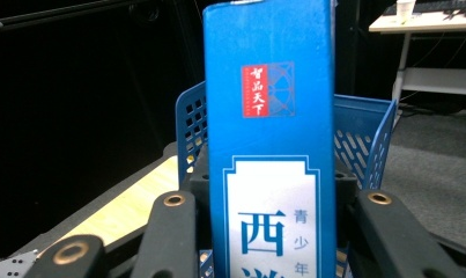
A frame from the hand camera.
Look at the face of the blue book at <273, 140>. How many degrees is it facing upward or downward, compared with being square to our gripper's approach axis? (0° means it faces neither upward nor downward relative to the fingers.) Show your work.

Normal (right, down, forward): (-0.20, 0.10, -0.97)
Fingers: (0.03, -0.31, 0.95)
Result: up by 12°

